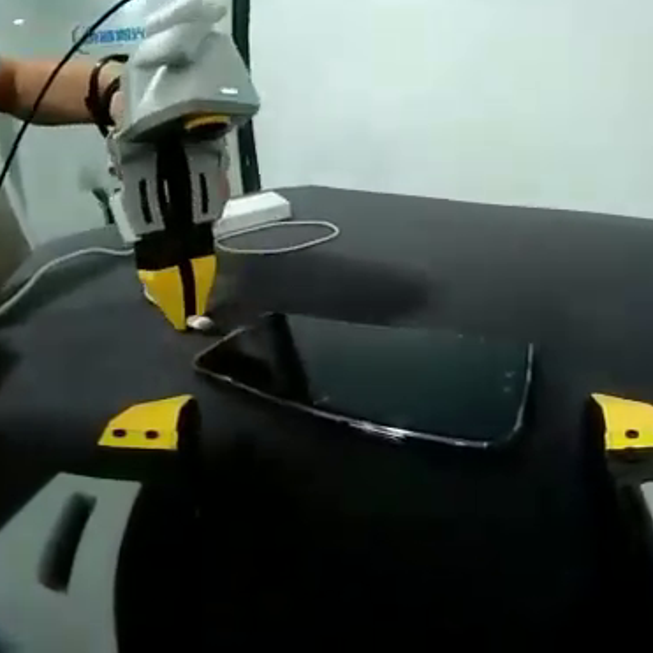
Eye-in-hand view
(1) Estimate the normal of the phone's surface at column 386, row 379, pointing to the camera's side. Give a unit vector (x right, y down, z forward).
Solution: [-0.13, -0.89, -0.44]
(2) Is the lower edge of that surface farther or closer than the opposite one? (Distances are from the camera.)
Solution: Closer
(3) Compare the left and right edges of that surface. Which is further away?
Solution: The left edge
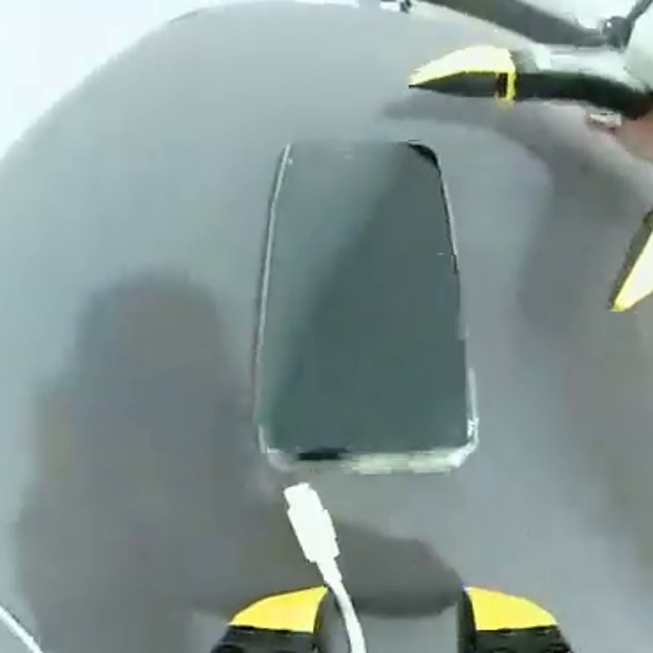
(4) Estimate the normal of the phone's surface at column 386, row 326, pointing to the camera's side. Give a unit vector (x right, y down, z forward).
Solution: [0.00, -0.43, -0.90]
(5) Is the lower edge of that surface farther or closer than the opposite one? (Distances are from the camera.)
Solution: Closer
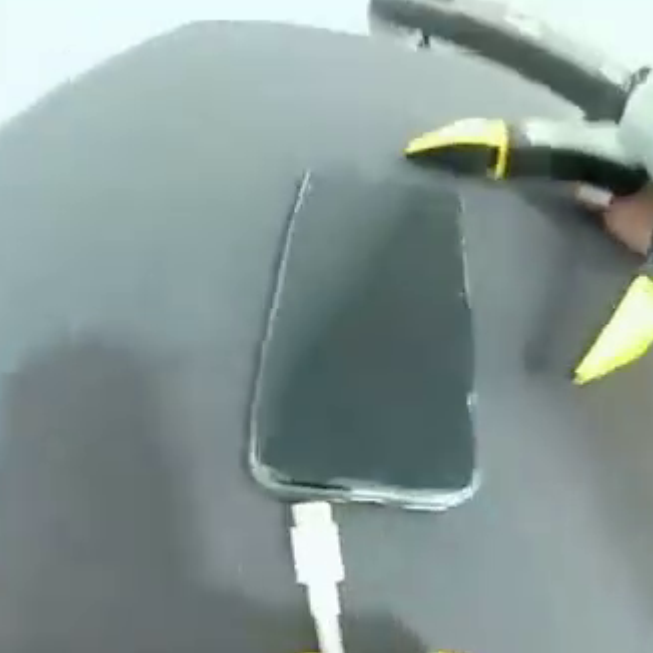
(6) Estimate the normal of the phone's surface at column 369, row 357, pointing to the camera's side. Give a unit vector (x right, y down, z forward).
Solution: [0.12, -0.58, -0.81]
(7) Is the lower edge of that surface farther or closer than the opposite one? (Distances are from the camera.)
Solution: Closer
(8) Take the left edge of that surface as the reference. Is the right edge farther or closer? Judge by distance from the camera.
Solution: Farther
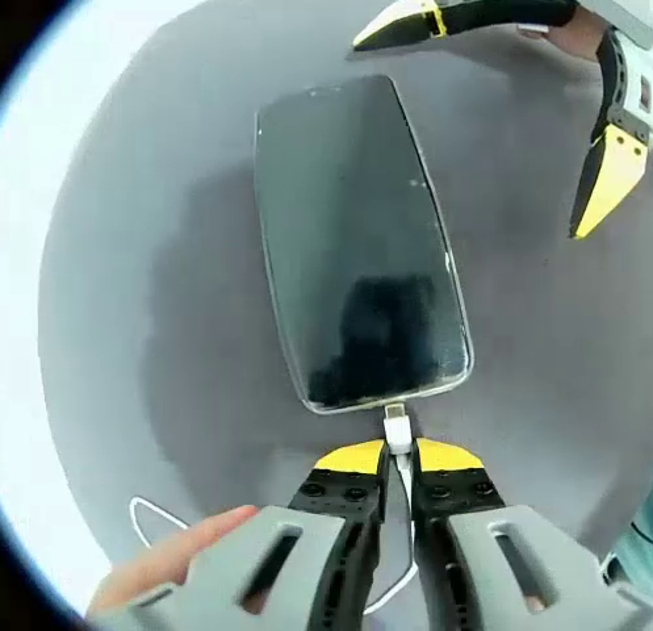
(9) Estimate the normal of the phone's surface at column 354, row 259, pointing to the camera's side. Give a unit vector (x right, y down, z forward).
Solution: [-0.22, -0.02, -0.98]
